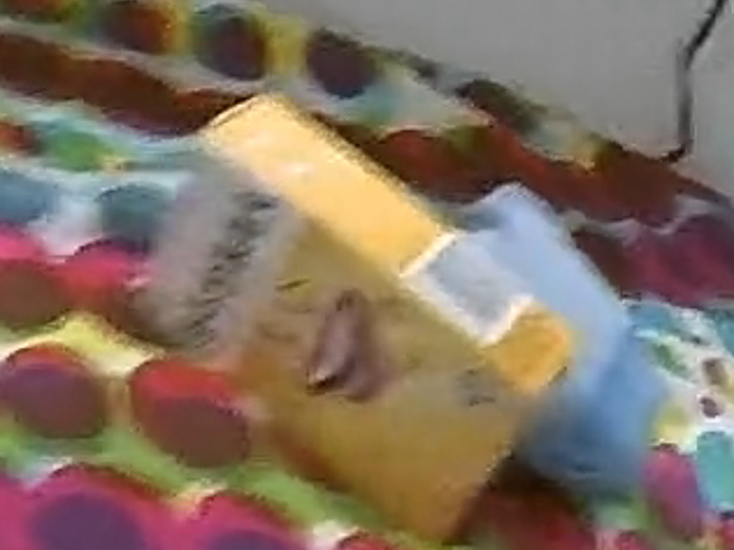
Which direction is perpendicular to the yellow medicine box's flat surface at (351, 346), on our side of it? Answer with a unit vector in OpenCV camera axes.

[-0.43, 0.40, -0.81]

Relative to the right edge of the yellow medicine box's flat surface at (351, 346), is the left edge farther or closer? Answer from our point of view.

farther

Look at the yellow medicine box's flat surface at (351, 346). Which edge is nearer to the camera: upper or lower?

upper

